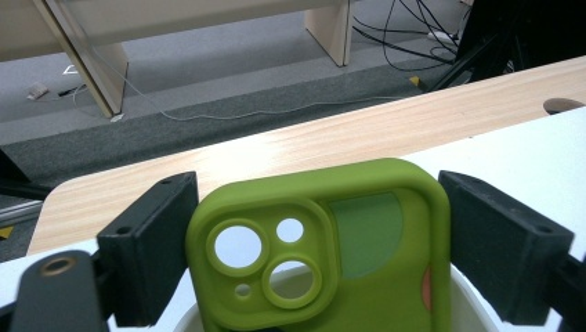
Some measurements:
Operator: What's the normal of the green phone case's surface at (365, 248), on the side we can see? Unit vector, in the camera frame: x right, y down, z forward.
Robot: [0.06, 0.14, -0.99]
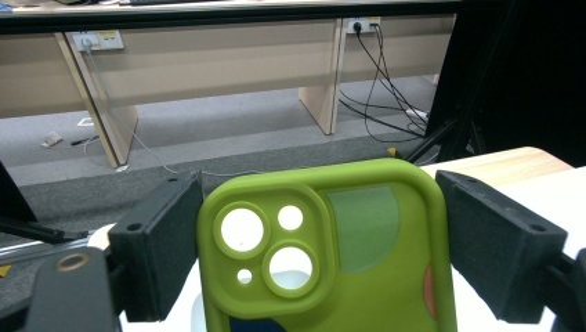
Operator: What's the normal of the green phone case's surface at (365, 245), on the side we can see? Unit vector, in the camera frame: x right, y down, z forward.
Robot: [0.01, 0.02, -1.00]
